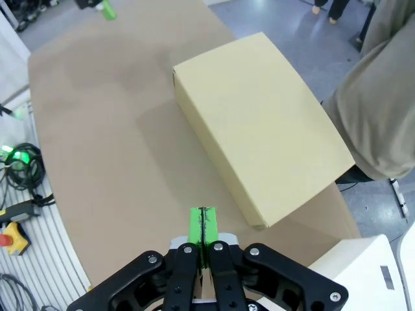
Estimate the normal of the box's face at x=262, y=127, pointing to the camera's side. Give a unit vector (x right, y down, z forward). (0.03, -0.27, -0.96)
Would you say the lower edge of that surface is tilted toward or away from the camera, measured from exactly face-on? Toward the camera
